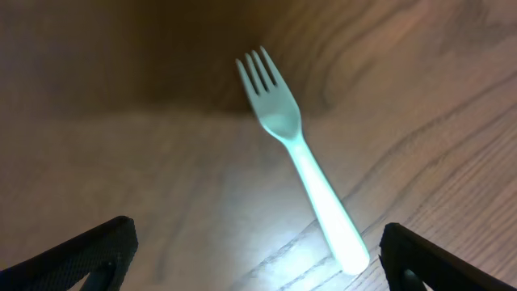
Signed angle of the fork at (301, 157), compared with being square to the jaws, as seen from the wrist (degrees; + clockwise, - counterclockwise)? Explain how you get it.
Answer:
Ends: upper (246, 53); lower (362, 272)
Axis, lower to upper (right, down, forward): (-0.48, -0.87, -0.11)
Fingers: (0.00, -0.42, 0.91)
Result: -30
